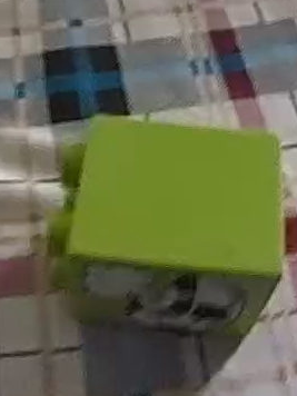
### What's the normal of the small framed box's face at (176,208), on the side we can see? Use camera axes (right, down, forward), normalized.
[0.08, -0.51, -0.86]

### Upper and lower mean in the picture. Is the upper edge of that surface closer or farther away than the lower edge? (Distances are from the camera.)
Farther away.

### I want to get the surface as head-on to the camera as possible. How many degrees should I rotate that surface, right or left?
Turn it 8° left.

